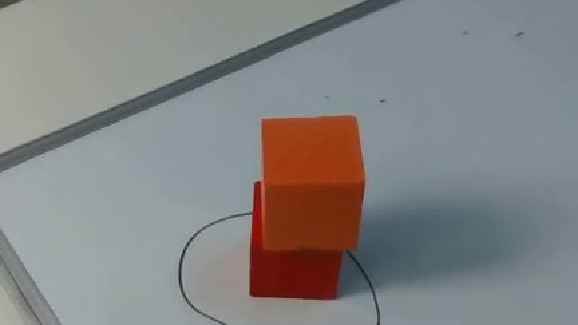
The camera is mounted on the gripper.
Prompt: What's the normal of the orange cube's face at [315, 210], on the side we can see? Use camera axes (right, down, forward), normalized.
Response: (0.03, 0.68, -0.73)

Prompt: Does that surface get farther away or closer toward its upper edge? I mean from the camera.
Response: closer

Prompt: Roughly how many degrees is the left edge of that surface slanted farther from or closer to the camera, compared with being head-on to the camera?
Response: 4 degrees closer to the camera

